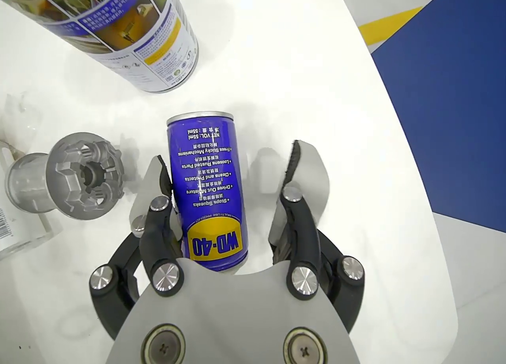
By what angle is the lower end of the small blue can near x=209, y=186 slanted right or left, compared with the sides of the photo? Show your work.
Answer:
Ends: lower x=219, y=271; upper x=199, y=111
Result: 7° right
